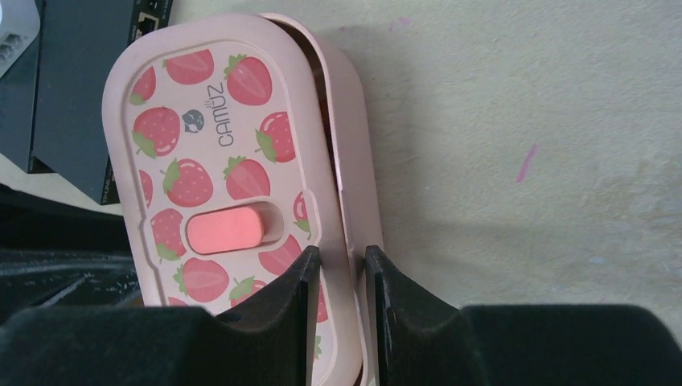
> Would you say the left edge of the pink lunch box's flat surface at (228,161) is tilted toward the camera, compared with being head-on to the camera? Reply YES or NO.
NO
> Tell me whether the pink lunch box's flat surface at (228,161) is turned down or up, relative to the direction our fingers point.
up
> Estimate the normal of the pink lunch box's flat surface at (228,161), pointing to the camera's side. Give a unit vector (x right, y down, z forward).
x=-0.17, y=0.07, z=-0.98
